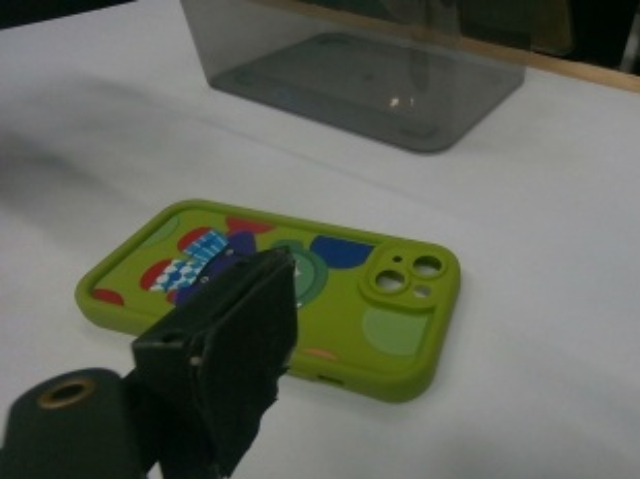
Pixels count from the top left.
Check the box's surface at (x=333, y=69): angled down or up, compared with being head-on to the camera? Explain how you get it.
Normal (right, down, forward): (-0.65, 0.55, -0.52)
Result: down

